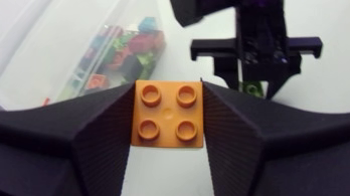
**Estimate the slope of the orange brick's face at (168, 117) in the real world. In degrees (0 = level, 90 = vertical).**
22°

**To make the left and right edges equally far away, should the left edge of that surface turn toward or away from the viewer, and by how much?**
turn it 1° toward the viewer

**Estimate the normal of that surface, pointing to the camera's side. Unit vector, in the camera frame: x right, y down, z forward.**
x=0.01, y=-0.15, z=-0.99

